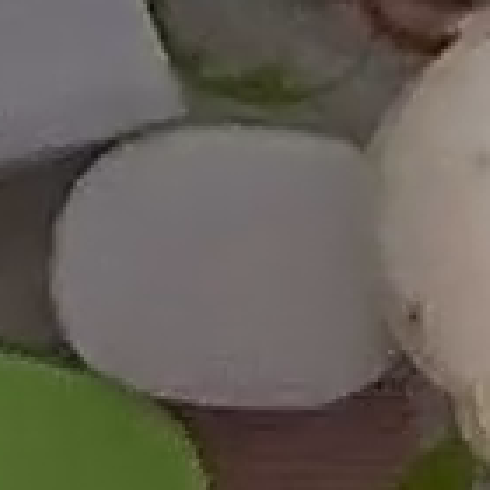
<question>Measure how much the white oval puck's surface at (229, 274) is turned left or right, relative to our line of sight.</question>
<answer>Left by 2 degrees</answer>
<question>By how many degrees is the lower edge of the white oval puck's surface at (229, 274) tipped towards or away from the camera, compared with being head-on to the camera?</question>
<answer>Towards the camera by 5 degrees</answer>
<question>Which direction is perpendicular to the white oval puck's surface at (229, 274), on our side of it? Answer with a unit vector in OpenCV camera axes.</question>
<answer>[-0.02, -0.10, -0.99]</answer>
